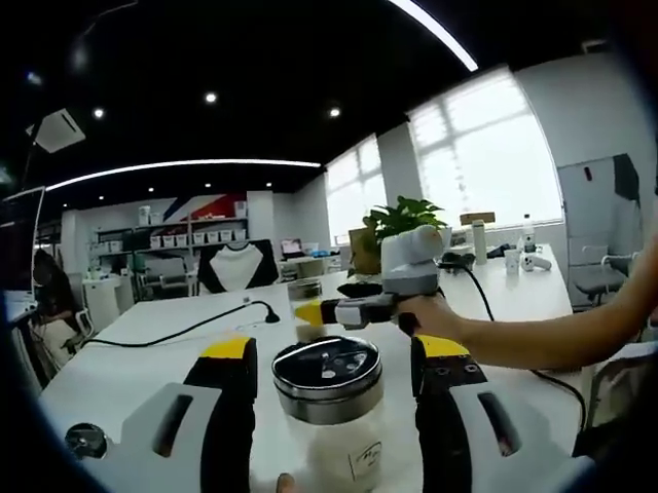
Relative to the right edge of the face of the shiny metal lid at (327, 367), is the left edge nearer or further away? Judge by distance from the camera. further away
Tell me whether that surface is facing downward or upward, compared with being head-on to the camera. up
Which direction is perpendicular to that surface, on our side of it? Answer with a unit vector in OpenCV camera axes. x=-0.10, y=-0.99, z=-0.03
